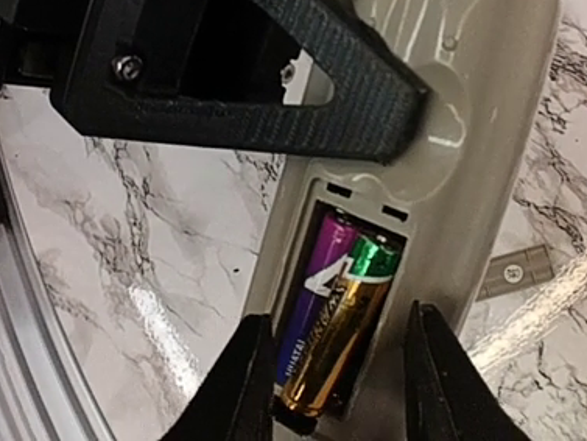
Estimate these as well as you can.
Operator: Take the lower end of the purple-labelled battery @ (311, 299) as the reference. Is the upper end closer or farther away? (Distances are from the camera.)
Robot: Closer
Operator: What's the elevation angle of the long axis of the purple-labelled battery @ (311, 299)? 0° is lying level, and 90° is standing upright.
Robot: 28 degrees
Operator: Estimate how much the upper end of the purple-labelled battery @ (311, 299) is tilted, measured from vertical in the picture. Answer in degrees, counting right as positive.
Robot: 22
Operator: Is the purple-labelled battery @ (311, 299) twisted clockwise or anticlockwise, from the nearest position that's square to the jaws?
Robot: Clockwise
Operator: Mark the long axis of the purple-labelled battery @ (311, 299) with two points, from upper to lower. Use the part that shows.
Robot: (344, 215) and (276, 383)
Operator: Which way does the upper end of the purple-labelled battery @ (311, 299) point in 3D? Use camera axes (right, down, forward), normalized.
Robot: (0.33, -0.89, -0.30)
